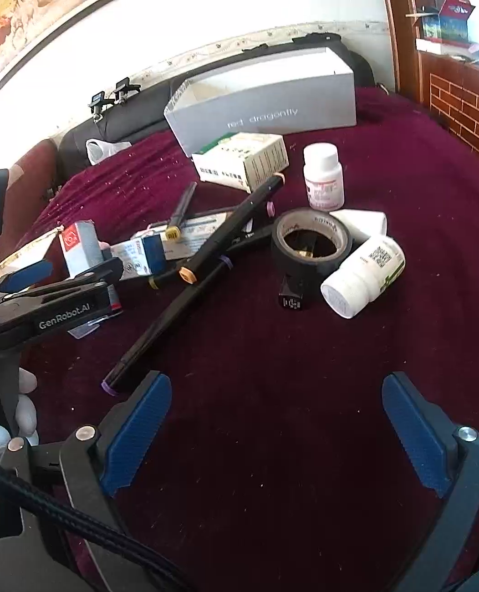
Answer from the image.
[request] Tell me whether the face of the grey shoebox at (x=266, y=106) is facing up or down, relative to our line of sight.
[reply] Down
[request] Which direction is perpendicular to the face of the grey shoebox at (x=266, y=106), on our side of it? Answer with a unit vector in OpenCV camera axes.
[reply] [-0.03, 0.89, -0.46]
